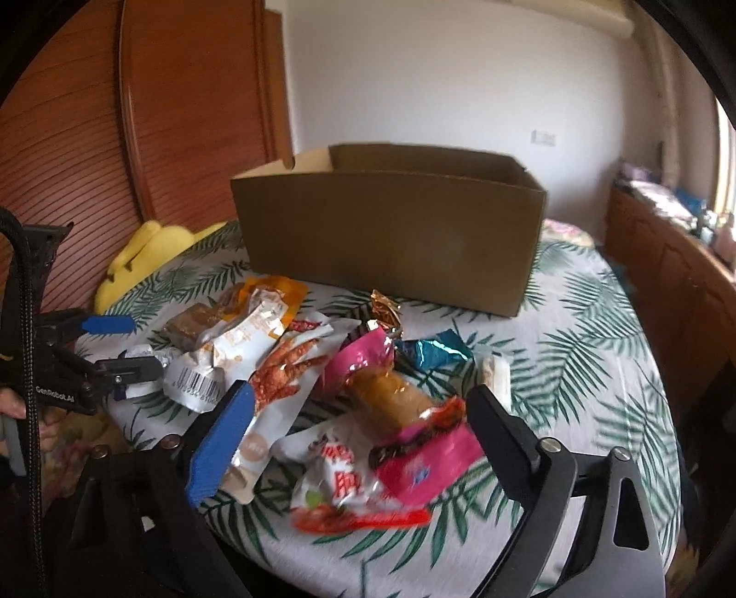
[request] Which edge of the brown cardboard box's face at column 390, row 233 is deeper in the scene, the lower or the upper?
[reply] lower
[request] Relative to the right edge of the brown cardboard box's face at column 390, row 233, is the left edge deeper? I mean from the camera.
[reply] yep
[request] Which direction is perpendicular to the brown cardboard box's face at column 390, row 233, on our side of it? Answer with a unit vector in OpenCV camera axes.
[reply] (-0.34, 0.60, -0.72)
